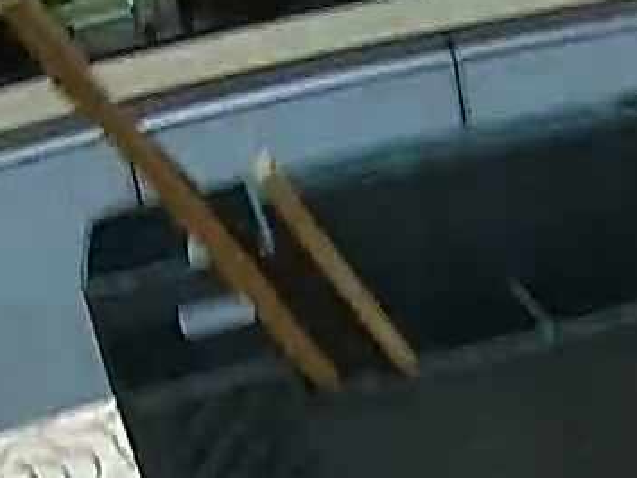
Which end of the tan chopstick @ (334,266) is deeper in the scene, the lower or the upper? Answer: lower
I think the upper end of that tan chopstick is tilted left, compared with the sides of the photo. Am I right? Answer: yes
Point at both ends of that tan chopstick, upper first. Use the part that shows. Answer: (253,159) and (415,373)
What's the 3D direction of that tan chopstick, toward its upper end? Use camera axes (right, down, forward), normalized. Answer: (-0.49, -0.65, -0.58)
